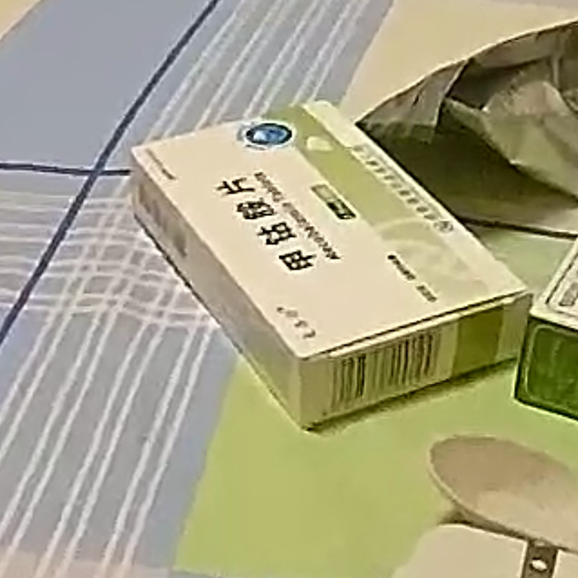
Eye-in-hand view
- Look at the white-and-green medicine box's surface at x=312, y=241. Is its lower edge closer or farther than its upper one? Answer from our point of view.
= closer
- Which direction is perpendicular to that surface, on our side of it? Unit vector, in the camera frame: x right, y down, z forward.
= x=0.00, y=-0.79, z=-0.61
